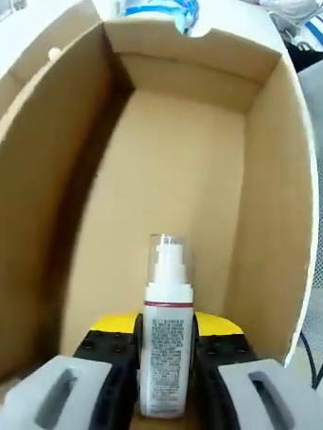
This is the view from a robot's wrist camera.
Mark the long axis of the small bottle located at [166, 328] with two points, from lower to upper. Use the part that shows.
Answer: [163, 418] and [169, 234]
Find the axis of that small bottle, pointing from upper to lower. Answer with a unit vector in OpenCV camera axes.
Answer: x=-0.05, y=0.91, z=-0.42
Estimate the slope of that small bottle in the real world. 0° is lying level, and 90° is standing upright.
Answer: 13 deg
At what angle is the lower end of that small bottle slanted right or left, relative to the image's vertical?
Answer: Left by 2 deg
